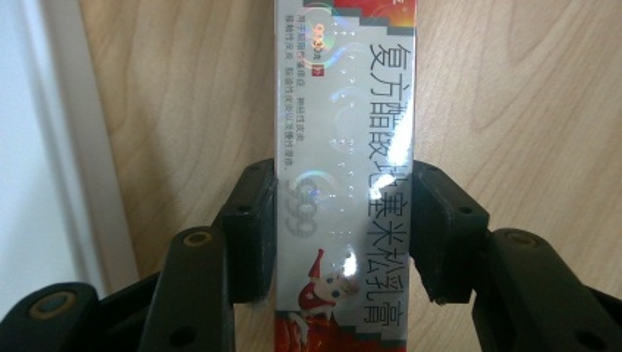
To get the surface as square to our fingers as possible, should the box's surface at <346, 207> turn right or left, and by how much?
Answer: turn it 1° right
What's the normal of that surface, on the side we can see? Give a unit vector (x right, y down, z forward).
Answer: x=-0.01, y=0.06, z=-1.00
